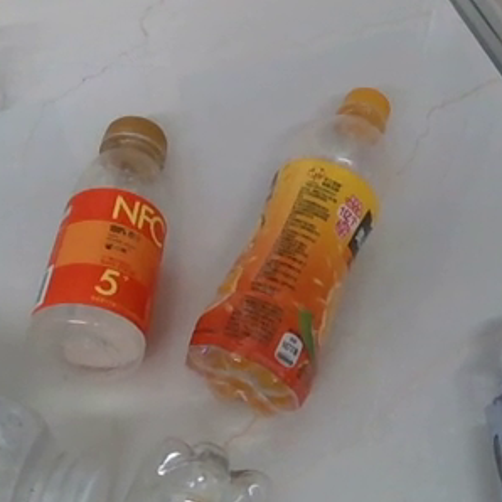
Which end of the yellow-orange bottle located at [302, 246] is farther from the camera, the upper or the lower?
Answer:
The upper end
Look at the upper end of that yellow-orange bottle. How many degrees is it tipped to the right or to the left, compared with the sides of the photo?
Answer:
To the right by 23°
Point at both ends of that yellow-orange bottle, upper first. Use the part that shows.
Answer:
[369, 88] and [236, 402]
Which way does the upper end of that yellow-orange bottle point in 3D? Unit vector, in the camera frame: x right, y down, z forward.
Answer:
[0.36, -0.77, 0.53]
